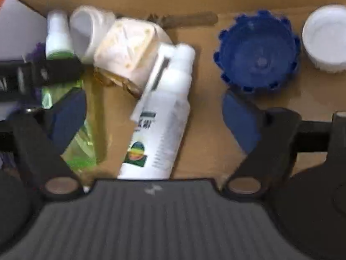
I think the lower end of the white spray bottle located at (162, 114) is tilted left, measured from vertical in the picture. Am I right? Yes.
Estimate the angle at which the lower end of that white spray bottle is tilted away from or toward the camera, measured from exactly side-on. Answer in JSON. {"direction": "toward", "degrees": 21}
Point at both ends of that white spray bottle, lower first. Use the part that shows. (145, 186) and (178, 42)
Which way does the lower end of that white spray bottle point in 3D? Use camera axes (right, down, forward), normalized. x=-0.19, y=0.94, z=-0.29
